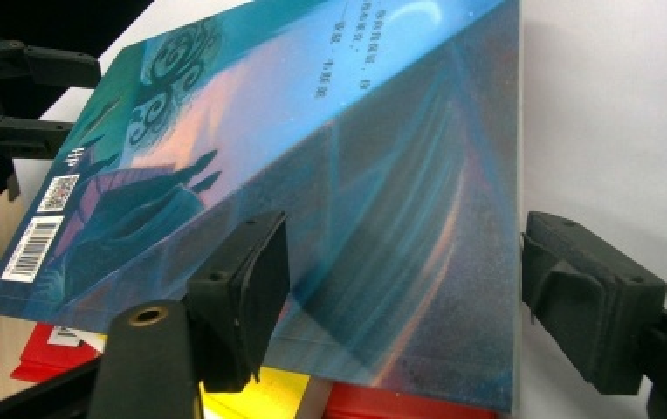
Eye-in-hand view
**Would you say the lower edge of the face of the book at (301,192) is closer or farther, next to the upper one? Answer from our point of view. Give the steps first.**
Normal (right, down, forward): [-0.45, -0.41, -0.79]
Result: closer

